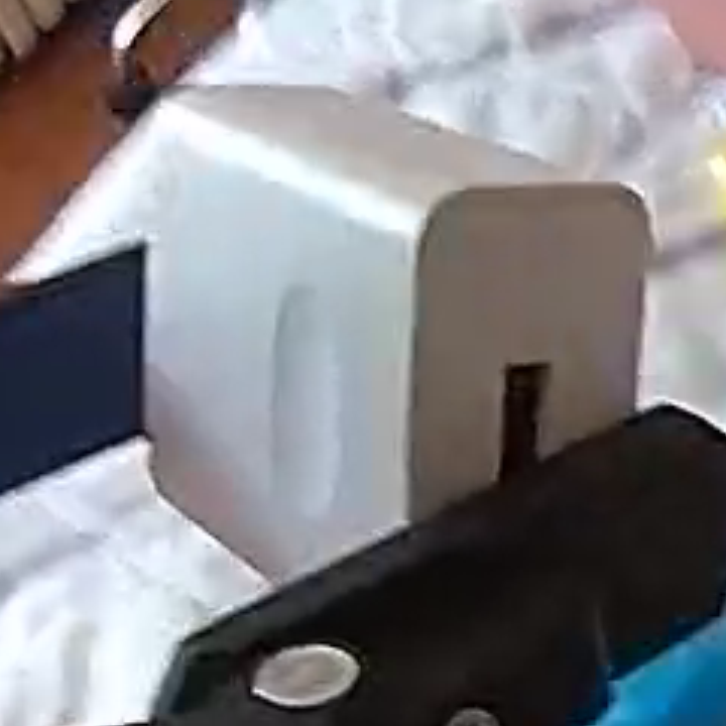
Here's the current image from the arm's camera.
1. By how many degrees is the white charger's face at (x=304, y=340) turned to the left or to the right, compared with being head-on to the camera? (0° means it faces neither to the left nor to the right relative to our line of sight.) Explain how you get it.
Normal (right, down, forward): [-0.85, 0.12, -0.52]
Result: left by 60 degrees
